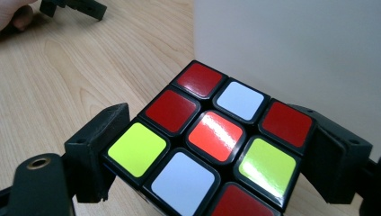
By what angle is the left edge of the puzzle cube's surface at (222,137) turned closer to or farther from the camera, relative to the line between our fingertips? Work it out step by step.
Normal (right, down, forward): (0.00, -0.55, -0.84)
Line between the fingertips: (1.00, 0.01, 0.01)
Result: 0 degrees
